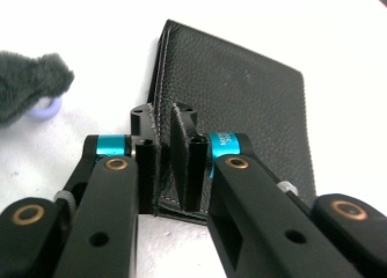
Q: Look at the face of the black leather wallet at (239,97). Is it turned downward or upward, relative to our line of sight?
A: Up.
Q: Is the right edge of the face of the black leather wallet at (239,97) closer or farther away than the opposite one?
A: Farther away.
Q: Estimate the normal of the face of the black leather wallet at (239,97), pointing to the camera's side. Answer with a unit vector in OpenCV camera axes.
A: (0.45, -0.31, -0.84)
